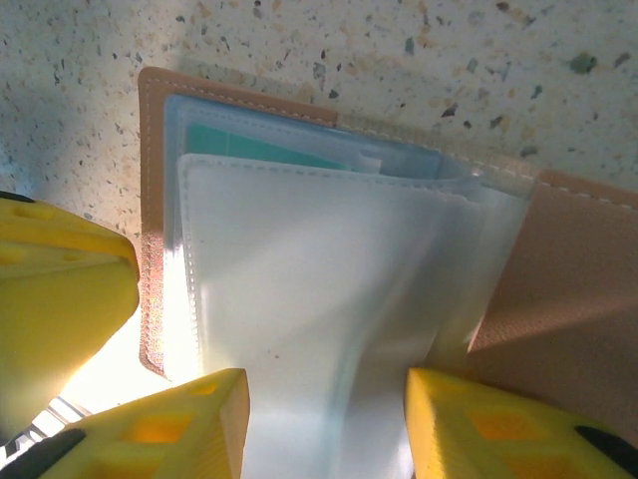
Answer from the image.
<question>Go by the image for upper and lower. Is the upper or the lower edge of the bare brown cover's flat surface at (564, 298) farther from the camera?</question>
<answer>Lower.</answer>
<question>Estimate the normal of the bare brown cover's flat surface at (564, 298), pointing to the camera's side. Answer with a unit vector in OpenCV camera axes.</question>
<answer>[-0.37, 0.21, -0.91]</answer>
